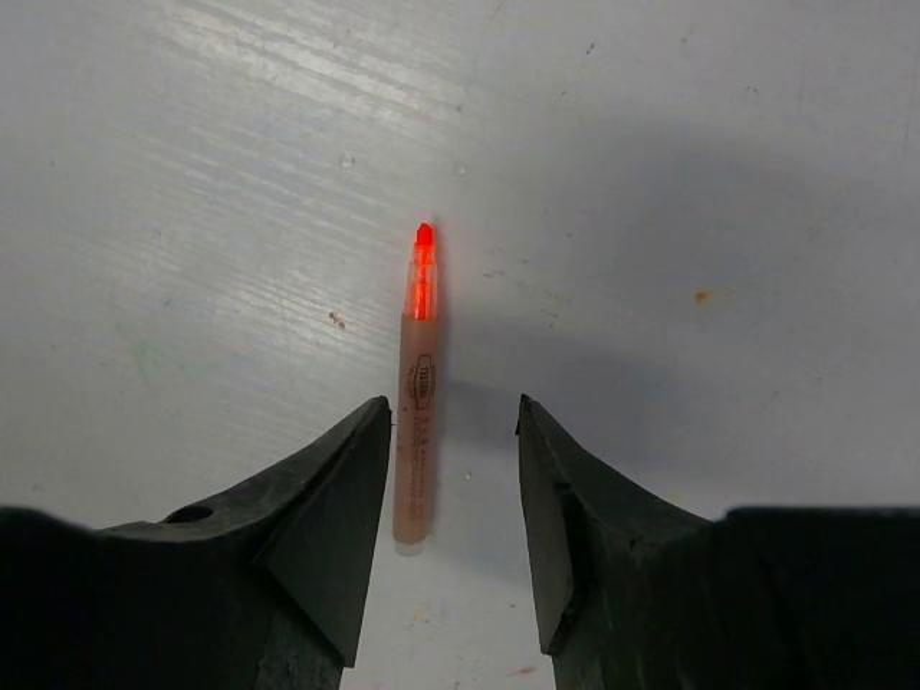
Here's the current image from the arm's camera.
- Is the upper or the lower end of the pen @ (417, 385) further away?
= the lower end
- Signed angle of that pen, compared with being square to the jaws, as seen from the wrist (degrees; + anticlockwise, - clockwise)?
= -5
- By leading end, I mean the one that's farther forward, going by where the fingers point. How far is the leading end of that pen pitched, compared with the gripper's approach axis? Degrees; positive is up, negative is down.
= 59
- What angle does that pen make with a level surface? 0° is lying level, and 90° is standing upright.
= 1°
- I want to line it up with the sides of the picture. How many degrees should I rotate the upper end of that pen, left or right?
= turn it 2° left
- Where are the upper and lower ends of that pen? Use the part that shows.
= (424, 223) and (410, 554)
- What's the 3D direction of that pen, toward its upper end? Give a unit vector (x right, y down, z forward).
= [0.06, -0.94, -0.34]
